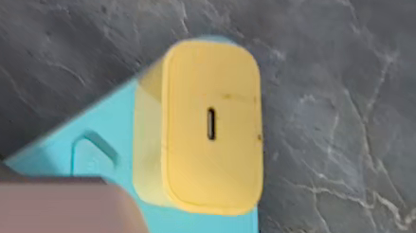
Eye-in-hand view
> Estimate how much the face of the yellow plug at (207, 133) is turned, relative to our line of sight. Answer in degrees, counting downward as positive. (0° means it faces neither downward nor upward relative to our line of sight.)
-6
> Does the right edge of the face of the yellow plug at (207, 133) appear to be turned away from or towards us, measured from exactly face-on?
away
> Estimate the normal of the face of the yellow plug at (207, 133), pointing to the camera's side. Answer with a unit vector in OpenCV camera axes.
(0.33, -0.11, -0.94)
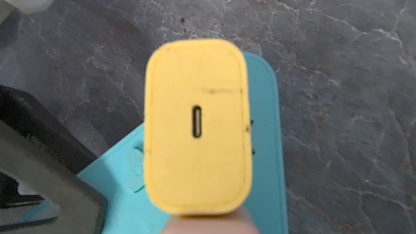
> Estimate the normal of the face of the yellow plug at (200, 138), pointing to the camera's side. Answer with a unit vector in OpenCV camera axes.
(-0.02, -0.13, -0.99)
